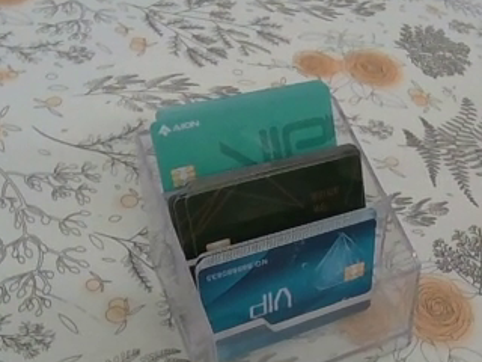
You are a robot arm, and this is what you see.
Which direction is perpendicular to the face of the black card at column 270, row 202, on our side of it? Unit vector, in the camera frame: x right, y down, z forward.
x=0.35, y=0.13, z=-0.93
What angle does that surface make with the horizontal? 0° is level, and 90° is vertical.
50°.
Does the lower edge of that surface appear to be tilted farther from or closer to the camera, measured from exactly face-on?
Farther.
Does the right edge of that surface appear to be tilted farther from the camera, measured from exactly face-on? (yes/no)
Yes.
